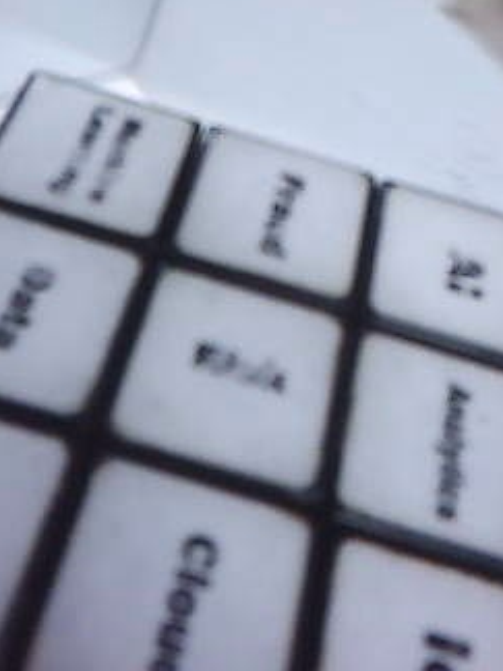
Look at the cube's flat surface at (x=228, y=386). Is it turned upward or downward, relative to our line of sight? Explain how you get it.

Normal (right, down, forward): x=0.19, y=-0.58, z=-0.79
Result: Upward

